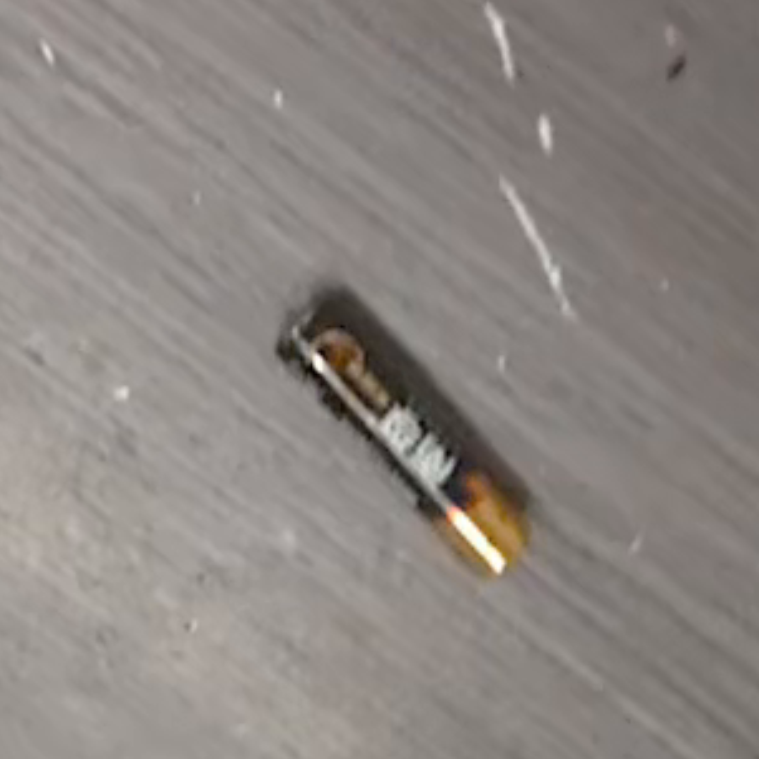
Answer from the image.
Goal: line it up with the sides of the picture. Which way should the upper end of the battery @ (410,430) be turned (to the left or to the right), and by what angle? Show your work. Ends: upper (304,303); lower (519,560)
Result: turn it to the right by 40°
